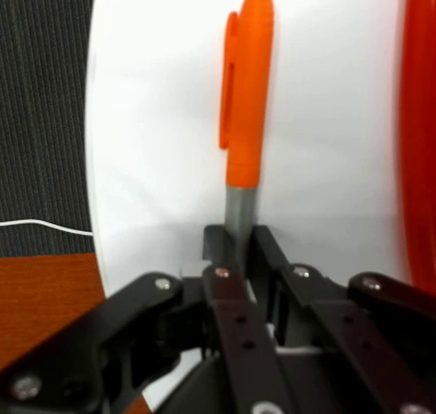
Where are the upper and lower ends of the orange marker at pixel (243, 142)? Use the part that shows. (249, 0) and (236, 271)
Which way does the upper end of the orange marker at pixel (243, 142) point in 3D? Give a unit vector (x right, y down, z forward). (0.03, -0.94, -0.33)
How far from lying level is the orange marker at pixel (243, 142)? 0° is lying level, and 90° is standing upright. 1°
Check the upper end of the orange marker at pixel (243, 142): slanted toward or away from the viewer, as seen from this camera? toward the viewer
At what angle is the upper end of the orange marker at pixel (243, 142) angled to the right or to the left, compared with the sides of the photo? 3° to the right
